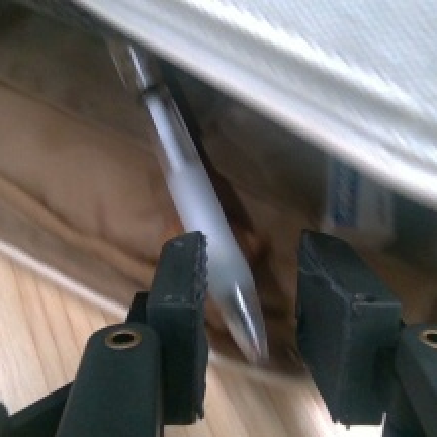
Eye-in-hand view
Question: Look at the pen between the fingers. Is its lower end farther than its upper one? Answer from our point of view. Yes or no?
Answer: no

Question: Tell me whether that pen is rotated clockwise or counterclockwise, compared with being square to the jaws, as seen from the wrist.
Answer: counterclockwise

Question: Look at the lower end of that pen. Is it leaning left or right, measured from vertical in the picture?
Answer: right

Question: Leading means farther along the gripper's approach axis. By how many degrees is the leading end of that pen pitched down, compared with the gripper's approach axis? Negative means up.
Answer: -43

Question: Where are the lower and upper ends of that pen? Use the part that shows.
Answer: (263, 361) and (131, 34)

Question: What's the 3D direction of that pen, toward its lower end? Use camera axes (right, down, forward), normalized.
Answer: x=0.33, y=0.80, z=-0.50

